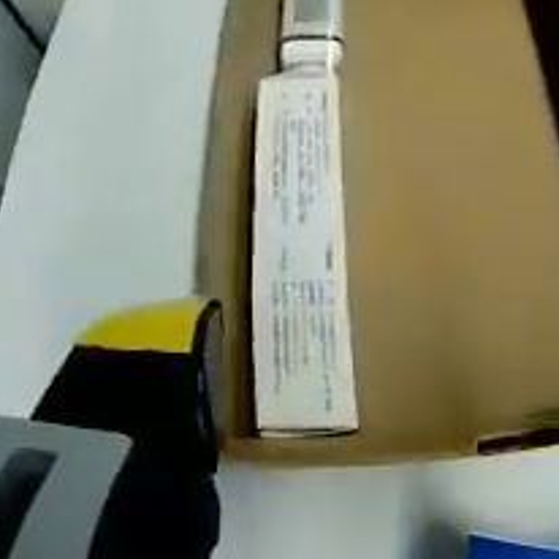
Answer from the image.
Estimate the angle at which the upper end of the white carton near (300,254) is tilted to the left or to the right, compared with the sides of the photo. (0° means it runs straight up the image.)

2° left

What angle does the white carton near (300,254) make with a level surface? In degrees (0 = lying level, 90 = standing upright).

0°

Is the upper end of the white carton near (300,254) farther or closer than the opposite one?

Farther

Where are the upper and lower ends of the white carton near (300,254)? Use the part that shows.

(297,71) and (313,435)

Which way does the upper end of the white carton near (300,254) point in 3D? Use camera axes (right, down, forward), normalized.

(-0.01, -0.96, 0.27)

